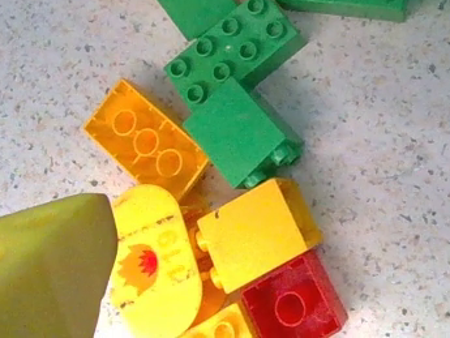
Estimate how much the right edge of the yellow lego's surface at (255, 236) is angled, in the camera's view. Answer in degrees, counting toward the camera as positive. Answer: 19
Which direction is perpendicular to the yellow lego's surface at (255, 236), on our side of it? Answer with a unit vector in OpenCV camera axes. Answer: (-0.38, -0.04, -0.92)
